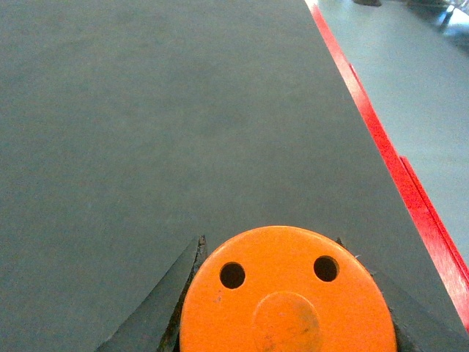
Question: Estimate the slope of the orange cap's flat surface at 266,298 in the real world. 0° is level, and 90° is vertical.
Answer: 20 deg

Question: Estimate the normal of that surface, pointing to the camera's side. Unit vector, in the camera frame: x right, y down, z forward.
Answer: (-0.06, -0.43, -0.90)

